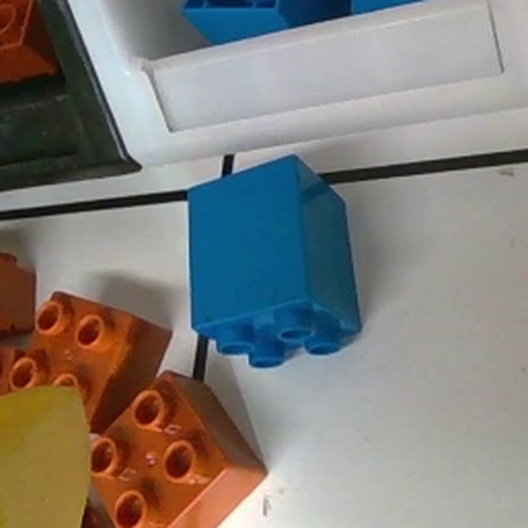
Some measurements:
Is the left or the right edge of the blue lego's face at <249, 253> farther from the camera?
The left edge

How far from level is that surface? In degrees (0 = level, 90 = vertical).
1°

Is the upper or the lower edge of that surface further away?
The upper edge

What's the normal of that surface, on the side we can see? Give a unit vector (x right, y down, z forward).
x=-0.46, y=-0.31, z=-0.83

